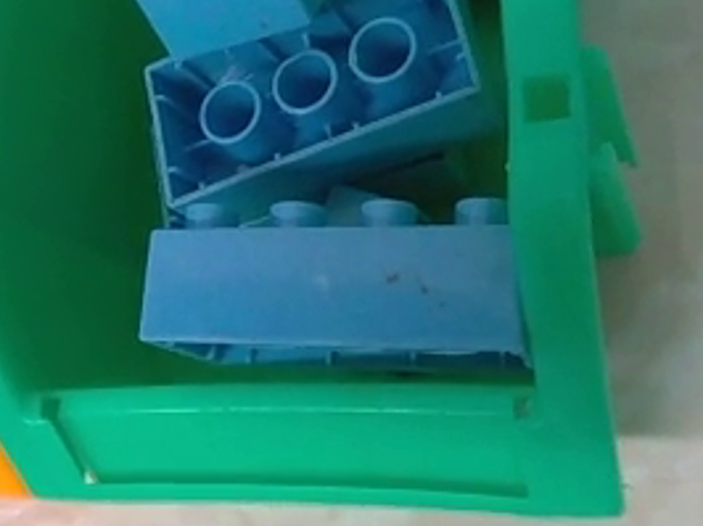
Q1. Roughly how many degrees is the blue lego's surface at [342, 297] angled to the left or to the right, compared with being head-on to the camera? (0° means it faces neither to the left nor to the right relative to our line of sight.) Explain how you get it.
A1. Normal (right, down, forward): x=-0.32, y=-0.17, z=-0.93
Result: left by 19°

